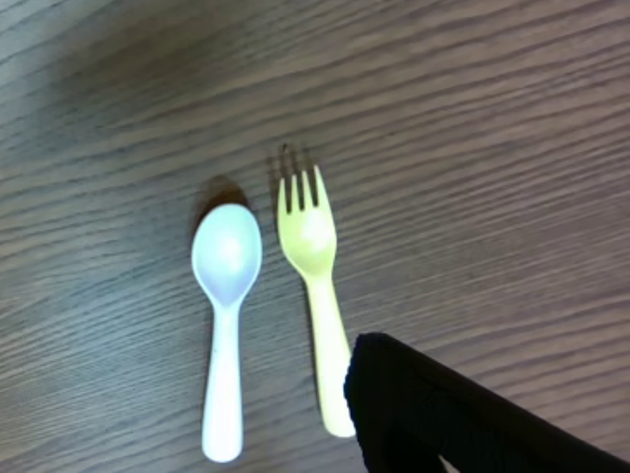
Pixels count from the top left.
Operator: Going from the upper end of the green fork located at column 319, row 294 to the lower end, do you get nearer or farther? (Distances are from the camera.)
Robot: farther
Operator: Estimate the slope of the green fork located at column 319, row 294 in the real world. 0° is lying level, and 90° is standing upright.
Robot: 1°
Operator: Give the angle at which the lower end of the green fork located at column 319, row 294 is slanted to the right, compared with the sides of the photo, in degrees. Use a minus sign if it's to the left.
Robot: 11
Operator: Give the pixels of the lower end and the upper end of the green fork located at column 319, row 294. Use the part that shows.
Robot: column 345, row 435 and column 295, row 169
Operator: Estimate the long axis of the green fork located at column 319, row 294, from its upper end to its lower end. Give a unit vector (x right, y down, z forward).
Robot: [0.13, 0.87, 0.48]
